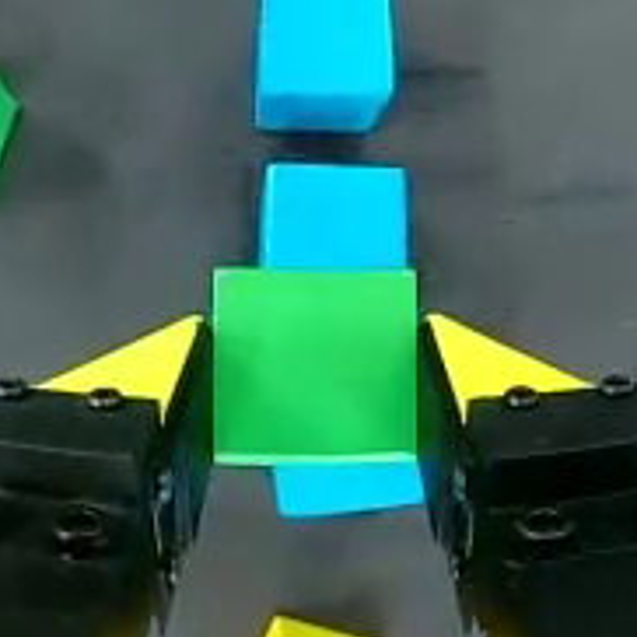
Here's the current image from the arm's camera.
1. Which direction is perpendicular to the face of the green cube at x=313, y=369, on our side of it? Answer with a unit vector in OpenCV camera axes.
x=0.05, y=-0.12, z=-0.99
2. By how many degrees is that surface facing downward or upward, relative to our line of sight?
Up by 3 degrees
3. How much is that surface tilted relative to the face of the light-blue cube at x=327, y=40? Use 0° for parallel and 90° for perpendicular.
6 degrees
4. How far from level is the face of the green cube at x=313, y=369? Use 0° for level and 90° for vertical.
6 degrees
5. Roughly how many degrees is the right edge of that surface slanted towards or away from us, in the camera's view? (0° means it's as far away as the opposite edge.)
Away by 2 degrees
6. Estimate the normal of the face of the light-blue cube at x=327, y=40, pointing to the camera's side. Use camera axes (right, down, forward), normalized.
x=0.09, y=-0.02, z=-1.00
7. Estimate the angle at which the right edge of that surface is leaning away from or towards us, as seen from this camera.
Away by 6 degrees
